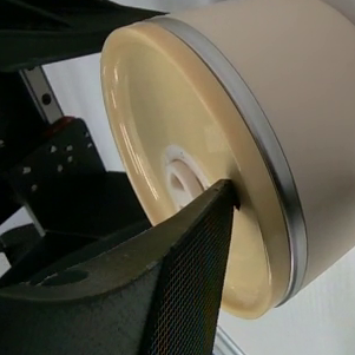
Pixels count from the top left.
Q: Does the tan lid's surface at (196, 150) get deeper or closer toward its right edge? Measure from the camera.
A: Closer
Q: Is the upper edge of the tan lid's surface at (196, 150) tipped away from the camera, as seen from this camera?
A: No
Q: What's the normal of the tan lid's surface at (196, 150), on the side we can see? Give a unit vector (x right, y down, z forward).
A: [-0.85, 0.43, -0.30]
